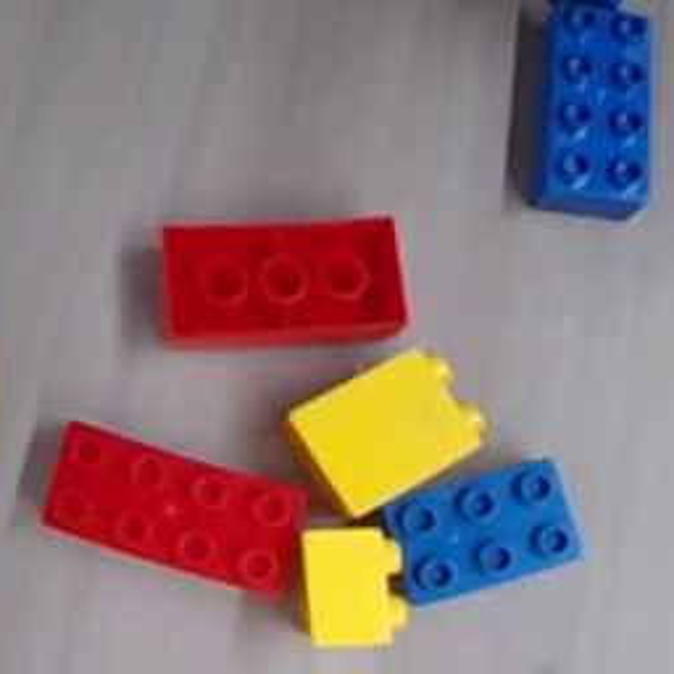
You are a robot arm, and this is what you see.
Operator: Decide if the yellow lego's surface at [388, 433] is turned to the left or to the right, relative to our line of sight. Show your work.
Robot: Normal (right, down, forward): (0.10, -0.14, -0.99)
Result: right
